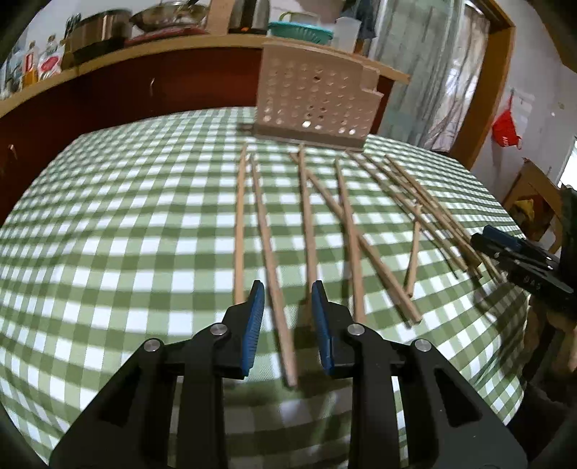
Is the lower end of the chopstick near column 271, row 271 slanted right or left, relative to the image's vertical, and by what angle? Right by 10°
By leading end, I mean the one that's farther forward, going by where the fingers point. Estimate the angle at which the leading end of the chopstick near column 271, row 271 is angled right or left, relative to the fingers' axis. Left by 13°
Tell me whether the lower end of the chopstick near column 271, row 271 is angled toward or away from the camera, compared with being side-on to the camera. Toward
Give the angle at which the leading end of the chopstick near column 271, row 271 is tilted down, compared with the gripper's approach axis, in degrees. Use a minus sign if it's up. -31
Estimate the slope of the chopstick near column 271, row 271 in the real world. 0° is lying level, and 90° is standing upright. 0°
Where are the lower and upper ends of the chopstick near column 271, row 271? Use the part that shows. column 295, row 386 and column 252, row 154
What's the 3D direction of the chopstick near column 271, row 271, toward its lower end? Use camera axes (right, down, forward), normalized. x=0.19, y=0.72, z=-0.67
